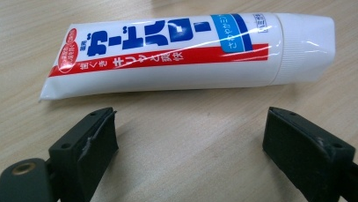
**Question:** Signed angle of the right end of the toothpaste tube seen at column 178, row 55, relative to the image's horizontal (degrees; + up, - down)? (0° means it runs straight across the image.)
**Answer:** 4

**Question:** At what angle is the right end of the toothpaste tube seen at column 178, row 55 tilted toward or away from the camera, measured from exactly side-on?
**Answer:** 6° toward the camera

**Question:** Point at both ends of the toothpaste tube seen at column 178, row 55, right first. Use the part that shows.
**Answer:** column 335, row 45 and column 32, row 66

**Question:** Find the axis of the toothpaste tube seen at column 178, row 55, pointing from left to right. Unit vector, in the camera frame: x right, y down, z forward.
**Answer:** [1.00, -0.04, -0.07]

